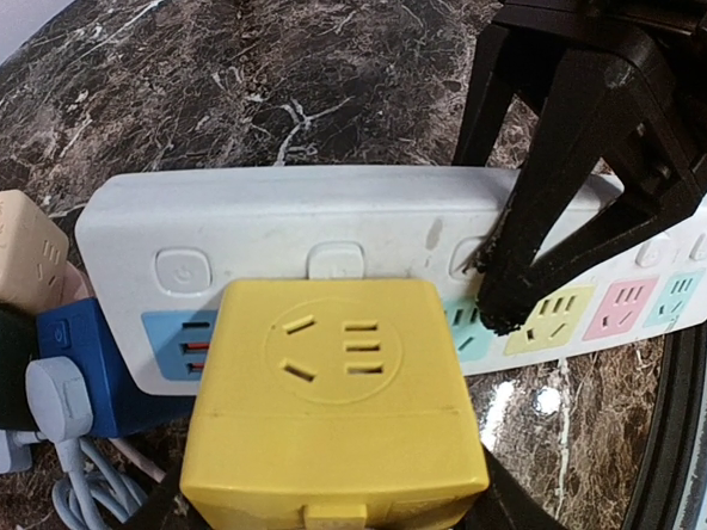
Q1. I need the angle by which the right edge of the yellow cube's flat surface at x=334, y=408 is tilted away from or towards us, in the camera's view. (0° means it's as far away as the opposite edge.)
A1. 1° away from us

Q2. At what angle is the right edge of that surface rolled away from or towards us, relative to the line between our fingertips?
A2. 2° away from us

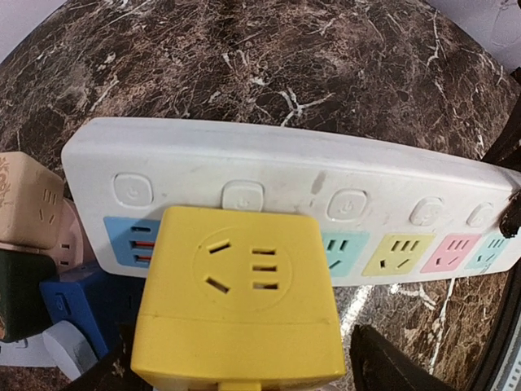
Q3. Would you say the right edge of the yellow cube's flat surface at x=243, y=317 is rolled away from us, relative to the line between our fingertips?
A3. yep

